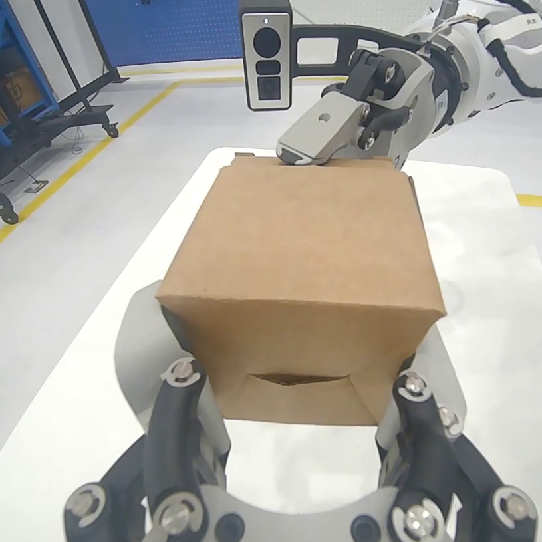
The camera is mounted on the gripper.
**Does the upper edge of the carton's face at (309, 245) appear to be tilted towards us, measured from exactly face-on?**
no

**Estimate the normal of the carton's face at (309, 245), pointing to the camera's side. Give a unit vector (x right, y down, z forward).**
[-0.08, -0.71, -0.70]

